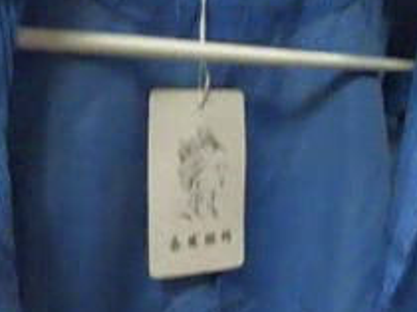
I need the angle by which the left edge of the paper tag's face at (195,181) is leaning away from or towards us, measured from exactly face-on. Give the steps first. Normal (right, down, forward): [0.55, 0.13, -0.82]
Result: 33 degrees towards
